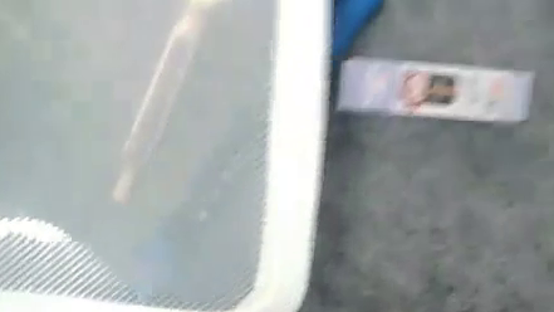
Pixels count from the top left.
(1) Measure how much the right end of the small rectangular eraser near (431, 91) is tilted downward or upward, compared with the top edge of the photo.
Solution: Down by 5°
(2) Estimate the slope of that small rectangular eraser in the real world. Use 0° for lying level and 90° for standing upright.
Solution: 2°
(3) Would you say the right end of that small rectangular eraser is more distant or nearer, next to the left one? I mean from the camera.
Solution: More distant
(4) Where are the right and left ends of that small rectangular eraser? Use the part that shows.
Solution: (533, 100) and (339, 83)
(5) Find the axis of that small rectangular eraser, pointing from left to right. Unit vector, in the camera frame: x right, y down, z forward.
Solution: x=0.98, y=0.10, z=0.17
